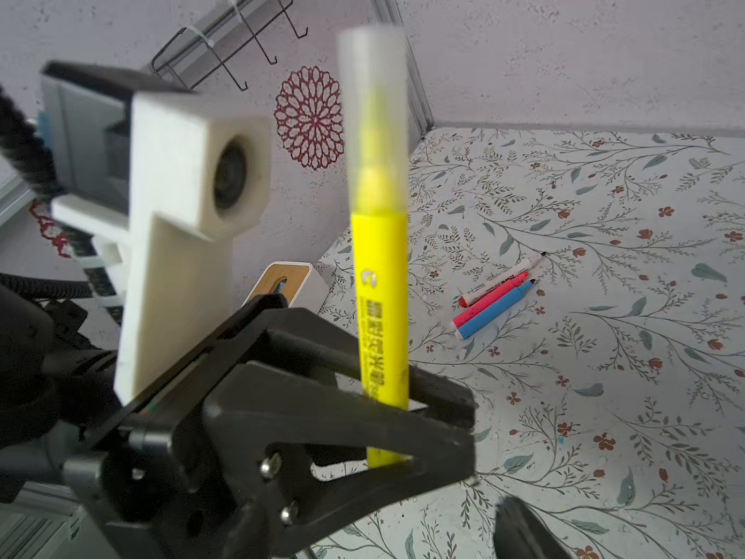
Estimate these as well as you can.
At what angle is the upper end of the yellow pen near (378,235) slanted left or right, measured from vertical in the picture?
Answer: 3° left
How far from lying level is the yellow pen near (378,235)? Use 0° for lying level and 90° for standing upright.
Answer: 56°
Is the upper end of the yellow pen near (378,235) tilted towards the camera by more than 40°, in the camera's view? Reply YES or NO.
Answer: NO
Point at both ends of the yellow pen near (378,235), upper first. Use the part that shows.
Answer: (369,26) and (386,409)
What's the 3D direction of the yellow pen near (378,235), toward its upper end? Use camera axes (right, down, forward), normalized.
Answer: [-0.05, -0.94, -0.35]
